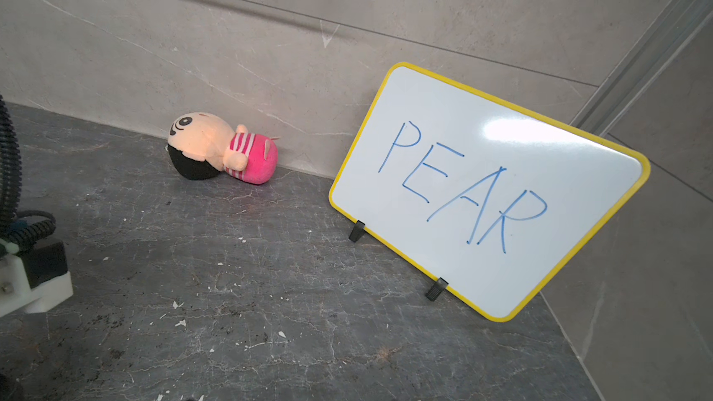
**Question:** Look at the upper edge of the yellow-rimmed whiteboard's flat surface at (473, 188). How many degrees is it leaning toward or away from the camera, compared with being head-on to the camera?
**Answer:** 4 degrees away

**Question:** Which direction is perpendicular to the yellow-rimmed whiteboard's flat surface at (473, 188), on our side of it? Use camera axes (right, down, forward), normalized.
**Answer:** [-0.38, -0.05, -0.92]

